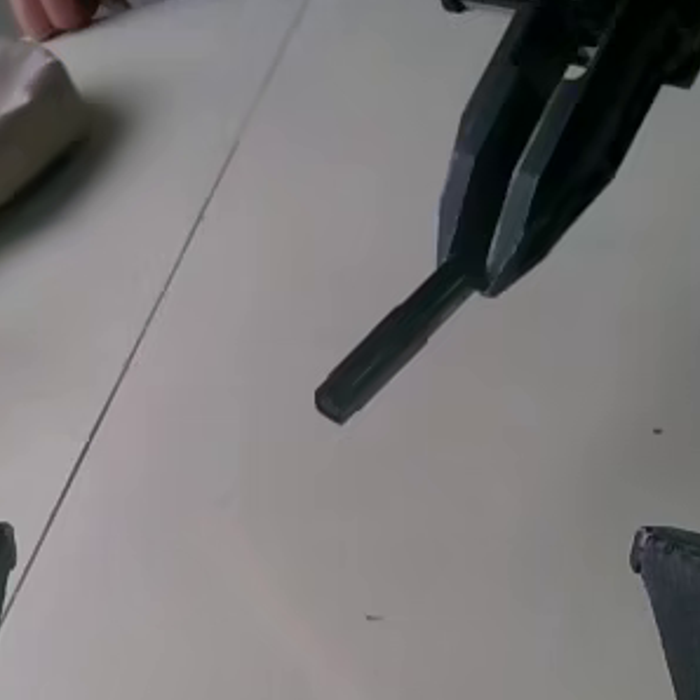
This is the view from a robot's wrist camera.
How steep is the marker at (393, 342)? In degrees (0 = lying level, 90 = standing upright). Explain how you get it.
Ends: upper (467, 267); lower (323, 415)
Axis, lower to upper (right, down, forward): [0.68, -0.70, 0.21]
Up: [-0.23, -0.77, -0.60]
Result: 15 degrees.

